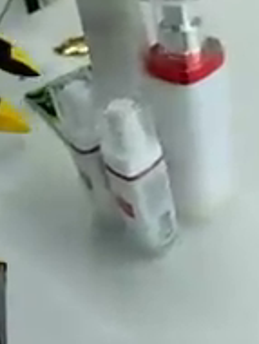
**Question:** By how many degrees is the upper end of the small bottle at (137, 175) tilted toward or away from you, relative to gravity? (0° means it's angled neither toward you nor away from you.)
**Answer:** away by 8 degrees

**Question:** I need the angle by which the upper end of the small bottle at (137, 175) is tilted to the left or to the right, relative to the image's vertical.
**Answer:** left by 15 degrees

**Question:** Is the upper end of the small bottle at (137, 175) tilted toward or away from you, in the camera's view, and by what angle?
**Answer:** toward by 39 degrees

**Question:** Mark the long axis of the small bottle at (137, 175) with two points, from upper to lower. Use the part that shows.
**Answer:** (118, 98) and (157, 252)

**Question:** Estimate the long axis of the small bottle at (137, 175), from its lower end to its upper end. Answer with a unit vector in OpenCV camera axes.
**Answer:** x=-0.21, y=-0.78, z=-0.59

